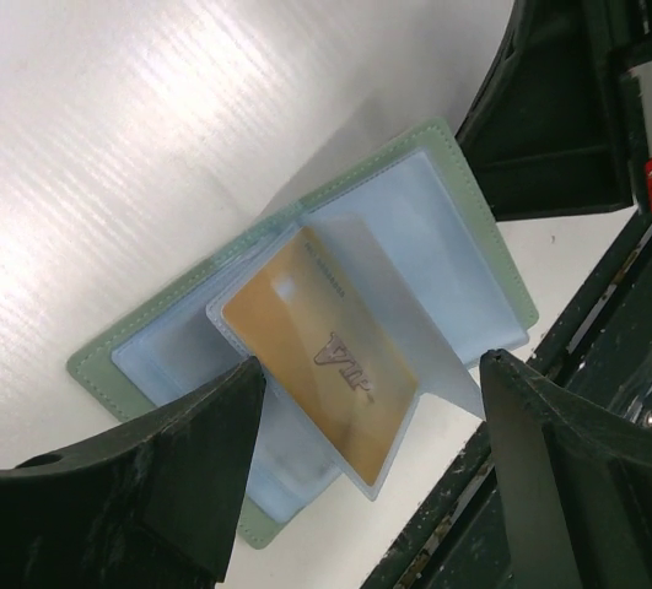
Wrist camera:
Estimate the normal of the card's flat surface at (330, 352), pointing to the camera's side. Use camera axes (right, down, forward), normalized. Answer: (0.64, -0.19, -0.74)
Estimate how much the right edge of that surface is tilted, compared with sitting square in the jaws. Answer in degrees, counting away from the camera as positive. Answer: 48
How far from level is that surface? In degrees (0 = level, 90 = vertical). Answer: 26 degrees
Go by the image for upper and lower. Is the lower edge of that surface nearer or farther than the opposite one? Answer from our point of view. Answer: nearer
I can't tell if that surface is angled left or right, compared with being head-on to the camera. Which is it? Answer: right
